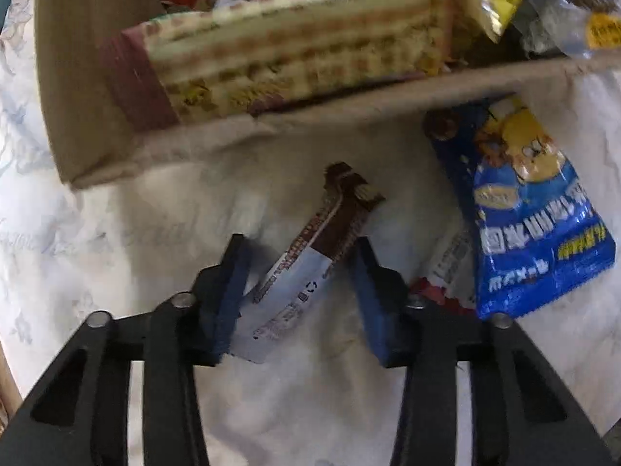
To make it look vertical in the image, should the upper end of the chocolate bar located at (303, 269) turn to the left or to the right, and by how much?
Turn it 35 deg to the left
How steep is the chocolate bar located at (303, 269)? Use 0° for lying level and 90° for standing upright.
4 deg
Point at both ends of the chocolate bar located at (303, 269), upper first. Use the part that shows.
(366, 175) and (236, 359)
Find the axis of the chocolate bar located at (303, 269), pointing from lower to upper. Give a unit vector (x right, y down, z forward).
x=0.56, y=-0.83, z=0.02
